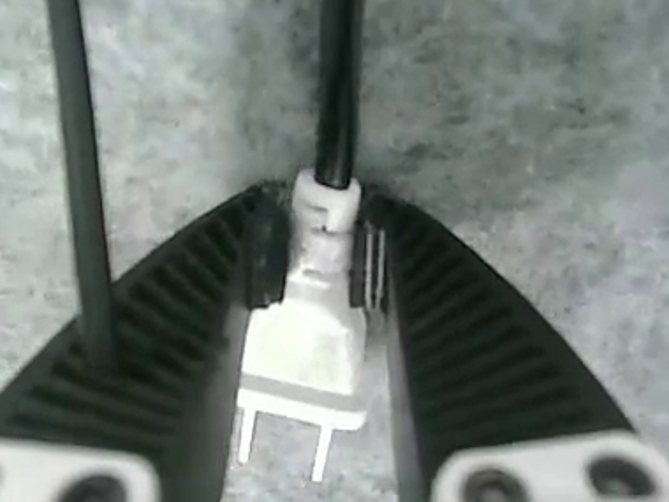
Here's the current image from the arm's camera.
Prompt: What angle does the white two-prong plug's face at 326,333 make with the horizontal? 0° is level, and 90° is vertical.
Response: 7 deg.

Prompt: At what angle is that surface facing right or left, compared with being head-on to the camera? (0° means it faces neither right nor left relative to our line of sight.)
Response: 10 deg left.

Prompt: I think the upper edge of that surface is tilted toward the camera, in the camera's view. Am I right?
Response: Yep.

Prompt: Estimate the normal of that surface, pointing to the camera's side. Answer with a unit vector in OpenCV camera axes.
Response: [-0.13, 0.58, -0.80]

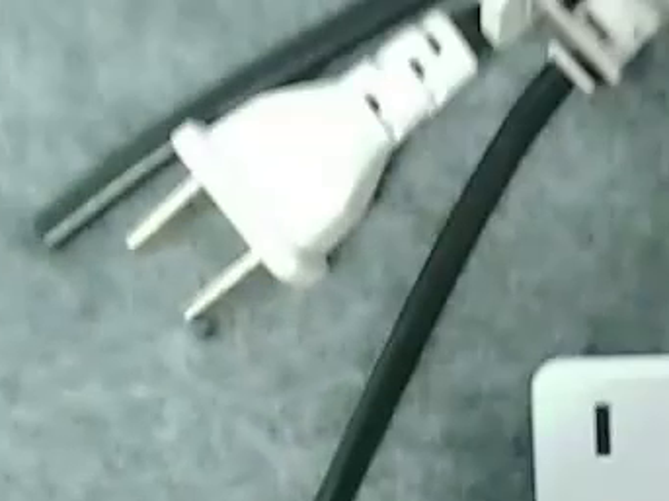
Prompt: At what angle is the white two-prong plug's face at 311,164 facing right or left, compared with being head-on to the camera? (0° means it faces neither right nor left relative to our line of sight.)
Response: 12 deg left.

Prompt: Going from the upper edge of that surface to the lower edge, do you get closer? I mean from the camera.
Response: Yep.

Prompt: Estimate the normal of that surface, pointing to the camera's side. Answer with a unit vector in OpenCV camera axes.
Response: [-0.19, -0.21, -0.96]

